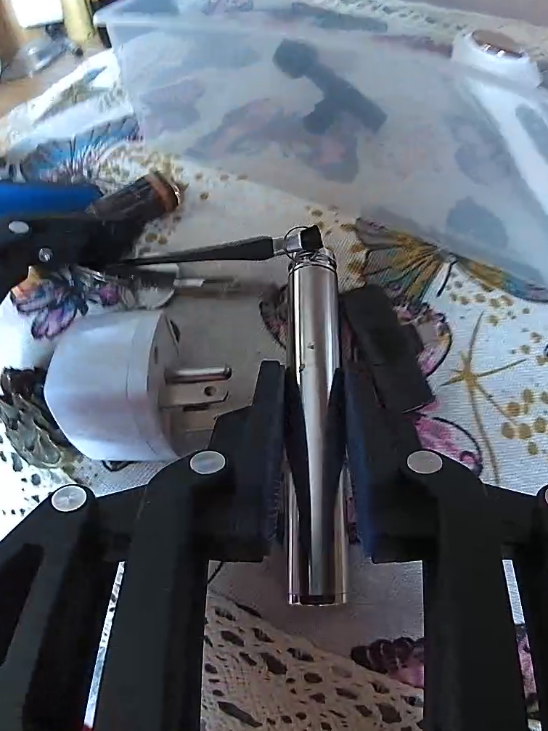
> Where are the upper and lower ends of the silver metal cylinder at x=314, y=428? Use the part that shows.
x=311, y=249 and x=316, y=605
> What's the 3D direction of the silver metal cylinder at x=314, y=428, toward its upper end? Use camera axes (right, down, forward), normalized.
[0.03, -0.93, 0.37]
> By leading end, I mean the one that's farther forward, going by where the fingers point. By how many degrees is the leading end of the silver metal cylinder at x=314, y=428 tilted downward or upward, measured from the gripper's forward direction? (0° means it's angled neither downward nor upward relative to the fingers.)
41° upward
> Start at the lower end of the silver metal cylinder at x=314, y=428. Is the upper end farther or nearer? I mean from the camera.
farther
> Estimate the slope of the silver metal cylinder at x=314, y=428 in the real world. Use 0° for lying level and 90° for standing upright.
4°
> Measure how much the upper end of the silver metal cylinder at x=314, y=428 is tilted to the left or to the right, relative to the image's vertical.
1° to the left
